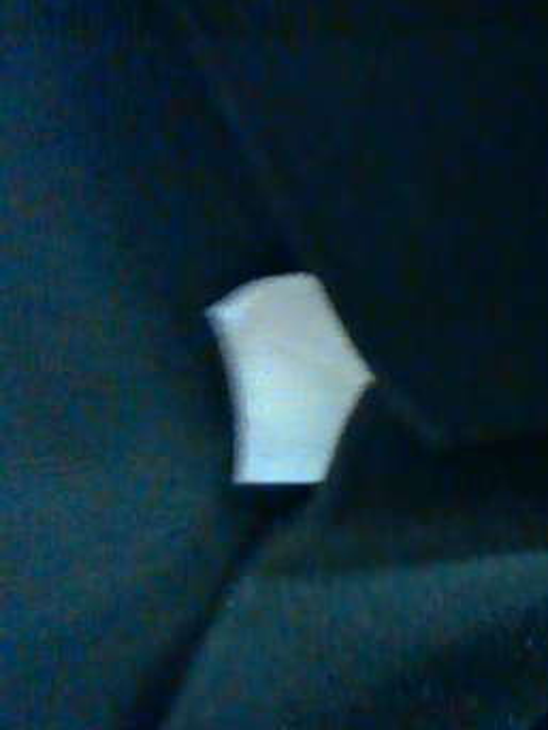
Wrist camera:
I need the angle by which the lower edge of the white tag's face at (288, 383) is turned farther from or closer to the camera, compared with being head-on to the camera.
27 degrees farther
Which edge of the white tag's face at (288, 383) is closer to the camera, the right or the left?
right
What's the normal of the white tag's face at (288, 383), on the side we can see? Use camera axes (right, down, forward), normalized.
[-0.29, 0.42, -0.86]
